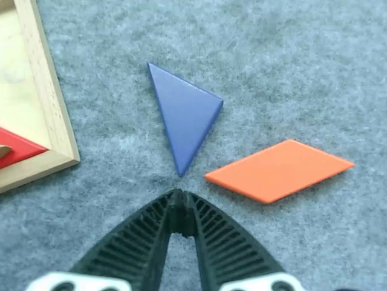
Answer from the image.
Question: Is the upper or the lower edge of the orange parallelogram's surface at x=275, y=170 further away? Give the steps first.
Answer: Normal (right, down, forward): x=-0.05, y=-0.26, z=-0.97
Result: Upper.

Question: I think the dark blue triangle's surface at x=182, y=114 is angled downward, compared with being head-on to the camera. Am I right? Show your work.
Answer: Normal (right, down, forward): x=-0.04, y=-0.23, z=-0.97
Result: No.

